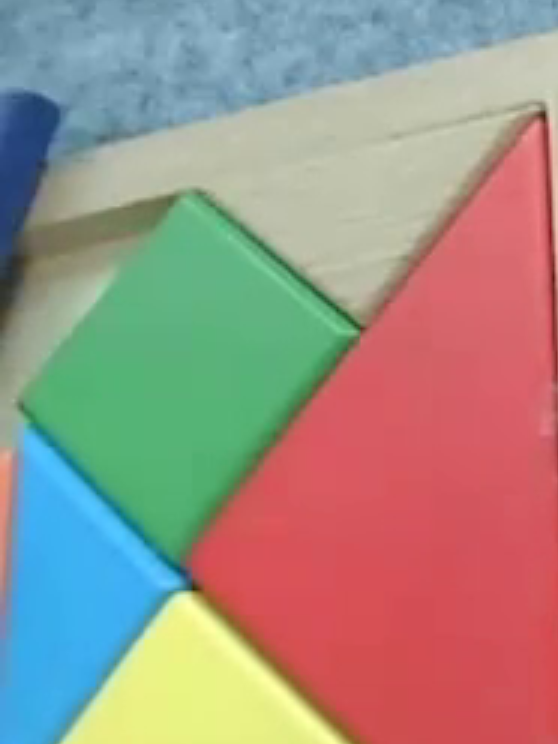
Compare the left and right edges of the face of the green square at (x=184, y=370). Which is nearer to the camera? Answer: The right edge
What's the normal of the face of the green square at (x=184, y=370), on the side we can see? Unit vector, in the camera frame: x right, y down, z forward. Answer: (-0.61, -0.24, -0.75)
